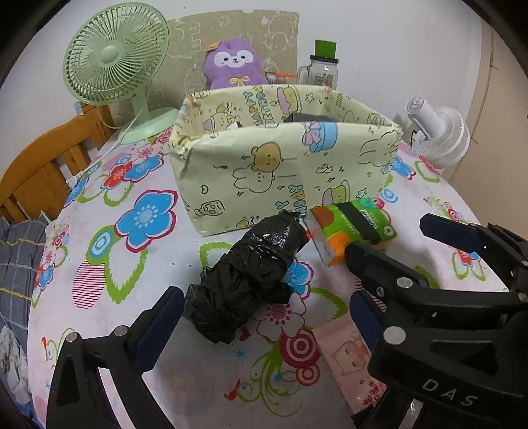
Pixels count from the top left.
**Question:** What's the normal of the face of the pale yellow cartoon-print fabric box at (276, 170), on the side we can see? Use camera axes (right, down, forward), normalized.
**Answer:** x=0.26, y=0.74, z=-0.62

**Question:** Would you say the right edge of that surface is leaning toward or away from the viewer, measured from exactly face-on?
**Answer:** Away

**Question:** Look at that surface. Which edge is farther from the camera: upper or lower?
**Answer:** Lower

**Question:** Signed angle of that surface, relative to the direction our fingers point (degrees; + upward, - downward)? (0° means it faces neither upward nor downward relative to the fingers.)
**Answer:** -39

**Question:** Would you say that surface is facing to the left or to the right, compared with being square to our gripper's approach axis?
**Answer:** Right

